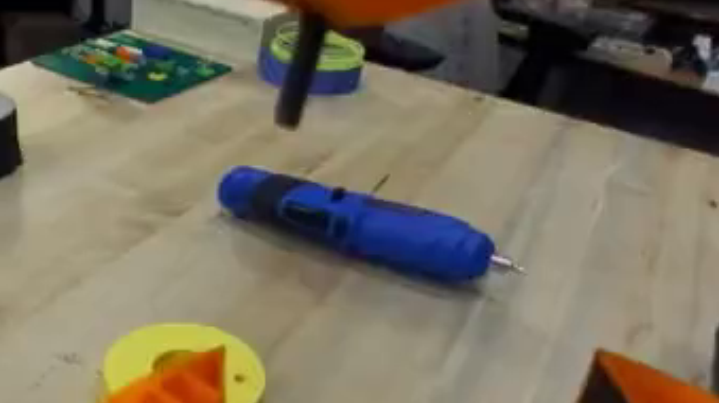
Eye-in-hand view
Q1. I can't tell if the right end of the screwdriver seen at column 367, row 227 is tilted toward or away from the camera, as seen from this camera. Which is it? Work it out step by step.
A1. Ends: right column 522, row 272; left column 219, row 185
Axis, left to right (right, down, forward): (0.94, 0.27, -0.20)
Result: Toward.

